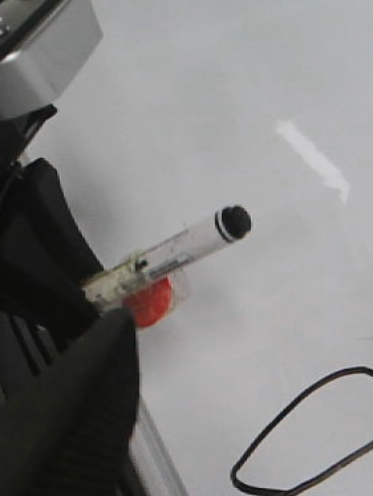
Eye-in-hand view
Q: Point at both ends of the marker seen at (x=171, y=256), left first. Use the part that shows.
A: (x=87, y=299) and (x=248, y=215)
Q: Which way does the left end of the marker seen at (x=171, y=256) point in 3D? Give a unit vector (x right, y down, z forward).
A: x=-0.72, y=0.37, z=0.59
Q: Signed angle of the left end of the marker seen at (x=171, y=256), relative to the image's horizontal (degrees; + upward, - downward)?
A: -28
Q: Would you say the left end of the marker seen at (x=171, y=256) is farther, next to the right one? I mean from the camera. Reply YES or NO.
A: YES
